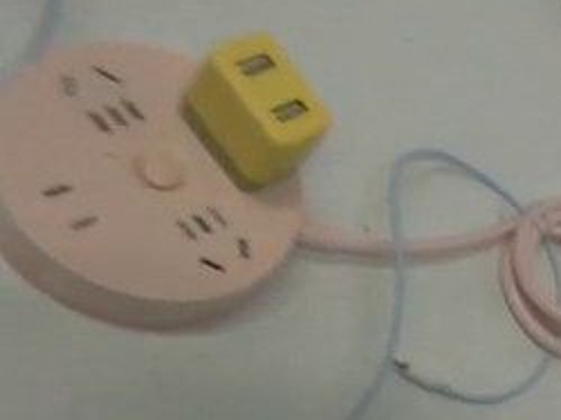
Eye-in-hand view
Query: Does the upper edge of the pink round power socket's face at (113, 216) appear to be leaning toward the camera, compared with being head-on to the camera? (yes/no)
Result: no
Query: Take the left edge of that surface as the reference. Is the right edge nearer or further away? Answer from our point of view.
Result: further away
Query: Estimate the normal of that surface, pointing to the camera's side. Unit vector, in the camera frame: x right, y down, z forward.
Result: x=0.33, y=-0.39, z=-0.86
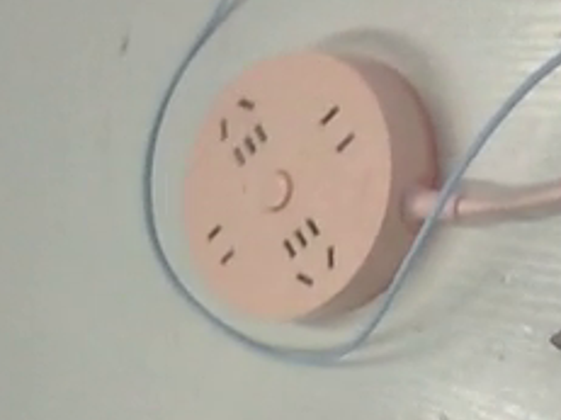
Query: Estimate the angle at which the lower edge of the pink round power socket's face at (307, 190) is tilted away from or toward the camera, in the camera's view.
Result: 3 degrees toward the camera
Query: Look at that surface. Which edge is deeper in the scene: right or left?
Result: the left edge
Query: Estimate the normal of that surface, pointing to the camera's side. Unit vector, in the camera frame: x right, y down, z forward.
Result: x=-0.61, y=-0.03, z=-0.79
